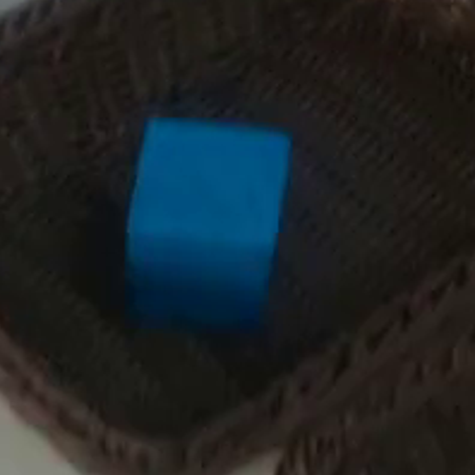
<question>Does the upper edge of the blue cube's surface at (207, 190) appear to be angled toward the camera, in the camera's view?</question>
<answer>no</answer>
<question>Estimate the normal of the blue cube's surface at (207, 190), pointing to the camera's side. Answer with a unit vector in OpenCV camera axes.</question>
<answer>(0.07, -0.62, -0.78)</answer>
